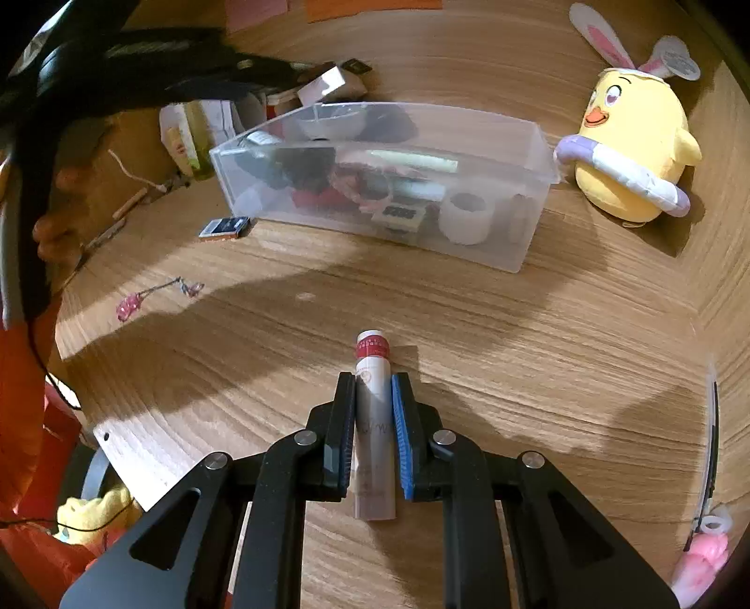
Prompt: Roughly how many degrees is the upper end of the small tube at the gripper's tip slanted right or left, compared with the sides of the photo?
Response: 0 deg.

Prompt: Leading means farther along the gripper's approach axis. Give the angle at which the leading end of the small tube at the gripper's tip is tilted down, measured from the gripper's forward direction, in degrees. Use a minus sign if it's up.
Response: -45

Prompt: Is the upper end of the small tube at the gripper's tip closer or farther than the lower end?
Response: Farther.

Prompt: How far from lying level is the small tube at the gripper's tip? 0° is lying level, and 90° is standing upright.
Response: 10 deg.

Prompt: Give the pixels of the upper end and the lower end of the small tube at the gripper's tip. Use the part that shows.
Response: 375,330 and 374,519

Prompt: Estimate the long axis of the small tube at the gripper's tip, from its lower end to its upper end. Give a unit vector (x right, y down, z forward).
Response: x=0.00, y=-0.85, z=0.53

